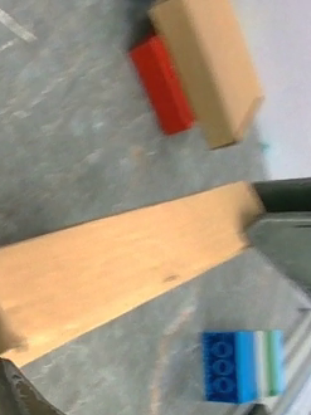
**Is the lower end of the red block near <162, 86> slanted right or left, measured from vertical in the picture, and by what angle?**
23° right.

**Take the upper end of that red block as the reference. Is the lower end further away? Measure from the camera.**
Yep.

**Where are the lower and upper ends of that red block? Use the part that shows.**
<181, 131> and <143, 40>

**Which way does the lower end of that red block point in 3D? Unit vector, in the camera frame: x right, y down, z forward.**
[0.38, 0.83, 0.41]

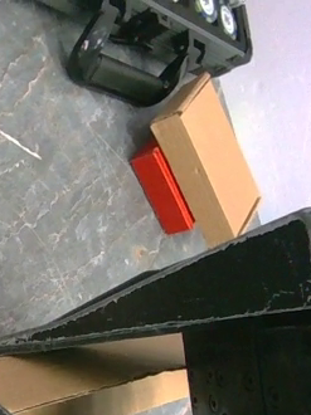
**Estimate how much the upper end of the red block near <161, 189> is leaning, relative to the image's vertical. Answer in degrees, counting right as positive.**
-28

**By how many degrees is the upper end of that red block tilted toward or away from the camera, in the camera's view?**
18° toward.

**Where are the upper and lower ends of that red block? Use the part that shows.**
<139, 147> and <183, 232>

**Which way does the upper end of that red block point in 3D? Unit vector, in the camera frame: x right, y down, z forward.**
[-0.43, -0.84, -0.33]

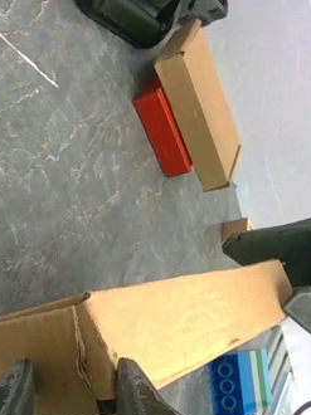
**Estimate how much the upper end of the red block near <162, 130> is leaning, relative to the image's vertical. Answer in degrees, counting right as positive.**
-21

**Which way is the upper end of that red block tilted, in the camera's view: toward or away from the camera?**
Toward.

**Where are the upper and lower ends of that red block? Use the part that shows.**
<144, 83> and <180, 175>

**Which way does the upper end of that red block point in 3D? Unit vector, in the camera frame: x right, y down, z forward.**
[-0.37, -0.83, -0.41]

